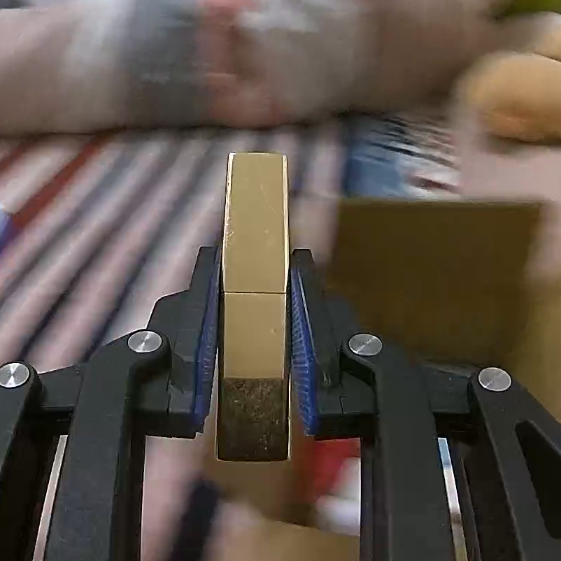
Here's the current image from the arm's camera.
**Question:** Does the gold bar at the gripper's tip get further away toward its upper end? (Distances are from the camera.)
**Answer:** yes

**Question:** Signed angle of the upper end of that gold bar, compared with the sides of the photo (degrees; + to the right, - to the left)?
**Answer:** 2

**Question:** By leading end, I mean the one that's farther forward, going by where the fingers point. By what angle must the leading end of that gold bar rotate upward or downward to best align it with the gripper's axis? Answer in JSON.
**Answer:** {"turn": "down", "degrees": 41}

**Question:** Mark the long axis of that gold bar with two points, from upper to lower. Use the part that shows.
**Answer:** (260,152) and (247,461)

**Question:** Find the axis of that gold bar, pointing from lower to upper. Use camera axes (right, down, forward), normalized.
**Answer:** x=0.01, y=-0.96, z=0.29

